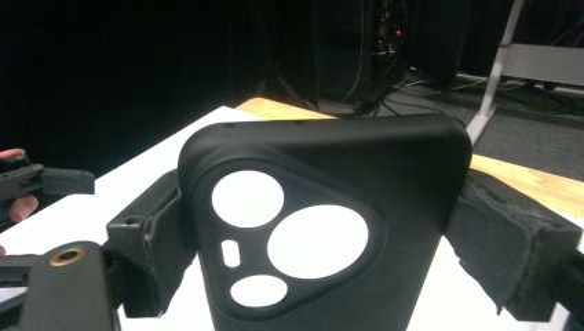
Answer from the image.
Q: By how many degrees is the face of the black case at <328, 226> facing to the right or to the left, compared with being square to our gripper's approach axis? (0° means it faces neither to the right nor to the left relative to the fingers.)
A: 6 degrees right
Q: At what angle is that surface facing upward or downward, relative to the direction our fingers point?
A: 6 degrees down
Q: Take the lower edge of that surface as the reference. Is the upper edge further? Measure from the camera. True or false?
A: false
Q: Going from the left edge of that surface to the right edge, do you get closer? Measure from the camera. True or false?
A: false
